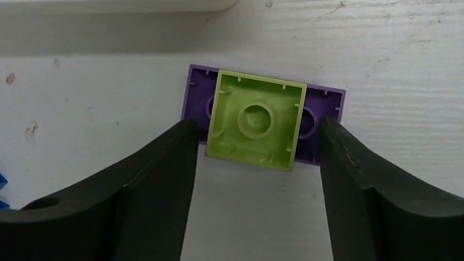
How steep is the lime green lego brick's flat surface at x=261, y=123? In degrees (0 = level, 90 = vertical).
2°

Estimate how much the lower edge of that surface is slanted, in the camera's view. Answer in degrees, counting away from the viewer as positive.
6

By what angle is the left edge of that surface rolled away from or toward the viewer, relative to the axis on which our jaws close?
away by 4°

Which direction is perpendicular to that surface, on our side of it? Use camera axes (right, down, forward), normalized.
x=-0.18, y=0.12, z=-0.98

